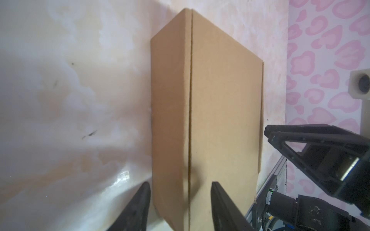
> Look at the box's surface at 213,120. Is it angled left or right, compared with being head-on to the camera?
Right
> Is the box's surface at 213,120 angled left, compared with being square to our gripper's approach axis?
No
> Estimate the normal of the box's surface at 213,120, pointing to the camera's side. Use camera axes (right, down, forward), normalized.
(0.68, 0.06, -0.73)
